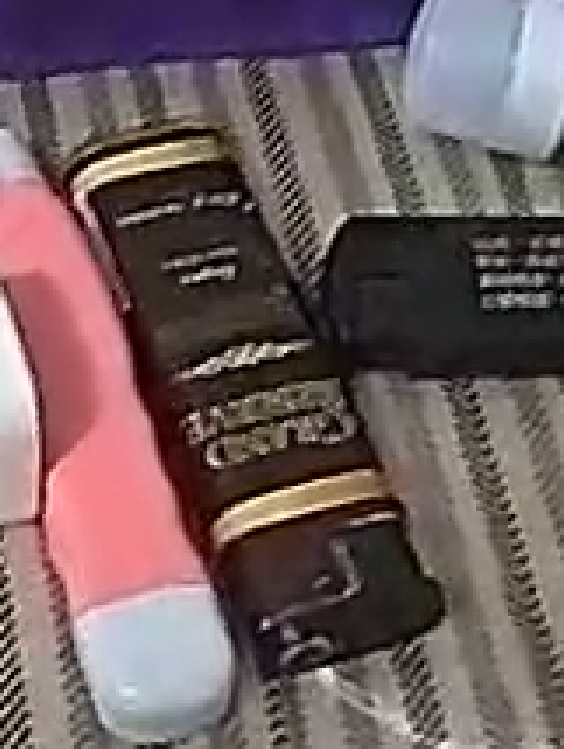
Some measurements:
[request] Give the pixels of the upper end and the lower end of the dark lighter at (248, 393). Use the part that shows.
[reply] (141, 117) and (352, 669)
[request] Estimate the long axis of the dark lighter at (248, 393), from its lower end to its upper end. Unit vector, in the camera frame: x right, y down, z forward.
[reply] x=-0.32, y=-0.79, z=0.52
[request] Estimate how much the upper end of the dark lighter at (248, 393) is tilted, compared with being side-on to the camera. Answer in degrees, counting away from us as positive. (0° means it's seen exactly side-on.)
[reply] 32
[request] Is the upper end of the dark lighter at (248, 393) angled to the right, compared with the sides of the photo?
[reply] No
